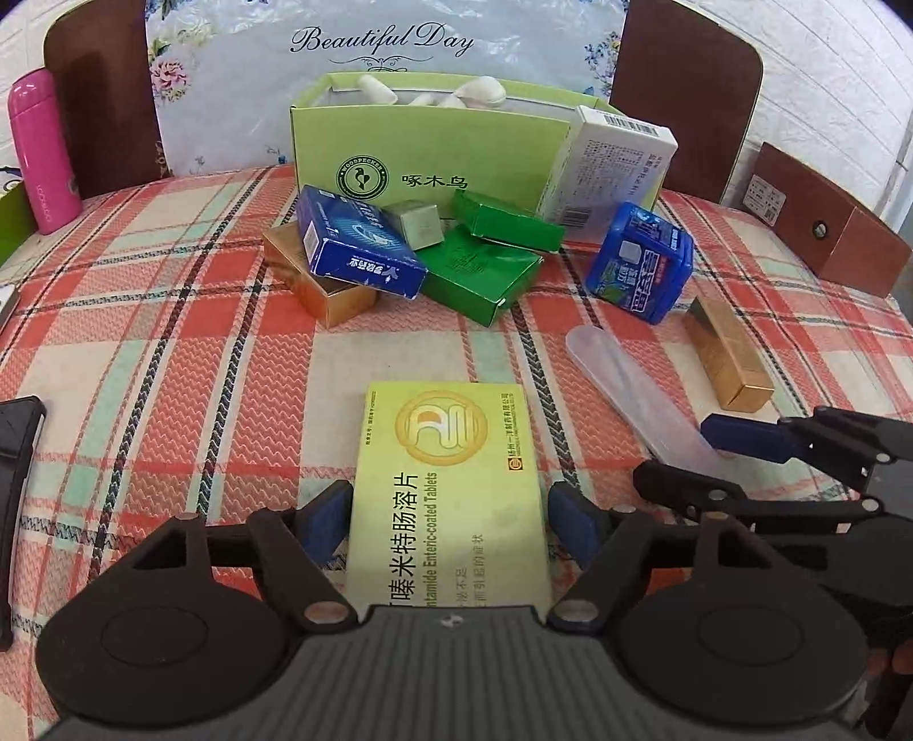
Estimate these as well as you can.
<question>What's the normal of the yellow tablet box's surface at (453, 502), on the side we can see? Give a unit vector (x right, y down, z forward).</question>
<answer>(0.05, -0.65, -0.76)</answer>
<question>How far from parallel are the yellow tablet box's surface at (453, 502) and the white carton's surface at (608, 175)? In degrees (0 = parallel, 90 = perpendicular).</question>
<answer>73 degrees</answer>
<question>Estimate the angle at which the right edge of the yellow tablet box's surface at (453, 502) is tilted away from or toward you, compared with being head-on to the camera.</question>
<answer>Away by 3 degrees</answer>
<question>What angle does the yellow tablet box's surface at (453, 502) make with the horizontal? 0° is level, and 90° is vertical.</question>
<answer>4 degrees</answer>
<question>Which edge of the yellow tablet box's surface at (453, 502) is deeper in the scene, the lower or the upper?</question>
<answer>Upper</answer>
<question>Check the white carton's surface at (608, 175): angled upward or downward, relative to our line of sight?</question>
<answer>Down</answer>
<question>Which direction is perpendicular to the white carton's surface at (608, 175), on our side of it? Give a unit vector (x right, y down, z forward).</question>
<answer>(0.03, 0.92, -0.39)</answer>
